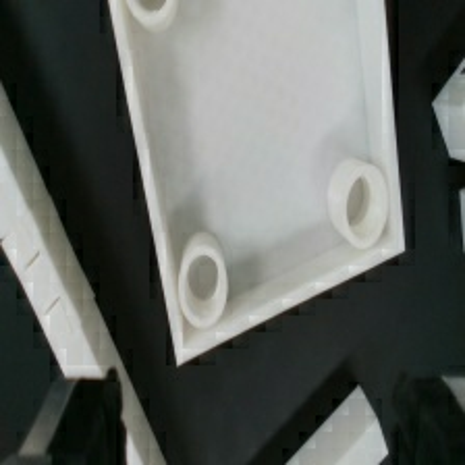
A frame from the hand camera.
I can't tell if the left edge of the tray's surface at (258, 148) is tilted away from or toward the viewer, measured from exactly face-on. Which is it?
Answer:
Toward the viewer.
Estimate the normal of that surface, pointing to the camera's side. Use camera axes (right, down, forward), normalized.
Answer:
[0.11, 0.21, -0.97]
